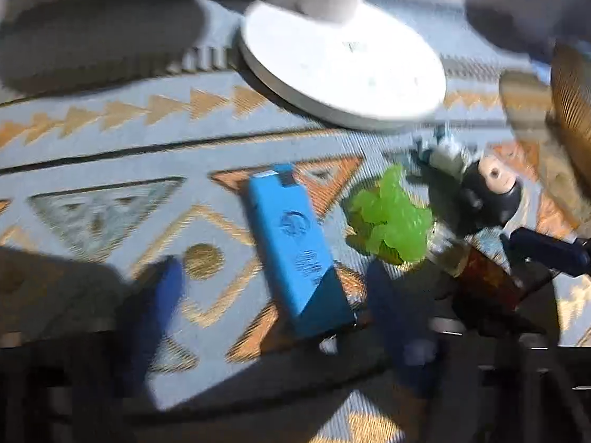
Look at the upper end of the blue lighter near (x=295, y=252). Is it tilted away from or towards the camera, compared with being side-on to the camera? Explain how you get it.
Ends: upper (x=270, y=166); lower (x=321, y=339)
Axis, lower to upper (right, down, forward): [-0.27, -0.89, 0.36]
Result: Away
